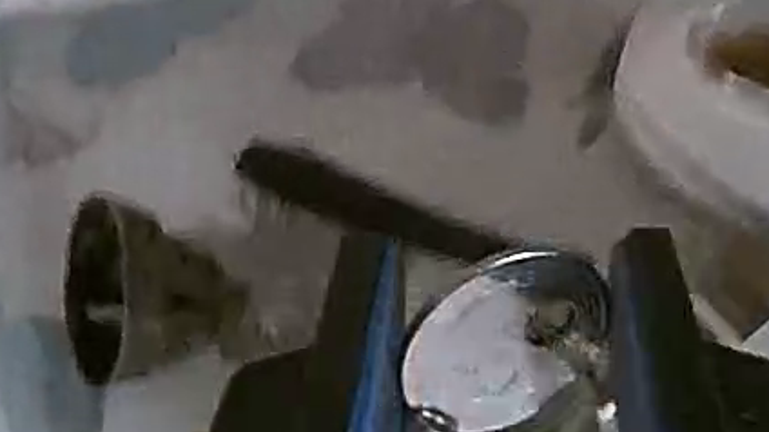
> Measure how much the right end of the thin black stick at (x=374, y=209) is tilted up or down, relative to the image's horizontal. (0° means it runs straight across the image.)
21 deg down
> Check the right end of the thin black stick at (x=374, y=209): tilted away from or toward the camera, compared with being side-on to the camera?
Toward
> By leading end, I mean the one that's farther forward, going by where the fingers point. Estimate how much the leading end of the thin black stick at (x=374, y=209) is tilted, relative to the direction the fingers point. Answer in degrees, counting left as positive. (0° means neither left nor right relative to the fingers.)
70
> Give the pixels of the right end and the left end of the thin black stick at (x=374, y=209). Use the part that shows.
(x=512, y=259) and (x=237, y=155)
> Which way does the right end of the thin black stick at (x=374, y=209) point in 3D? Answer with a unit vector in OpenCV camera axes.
[0.89, 0.33, -0.31]
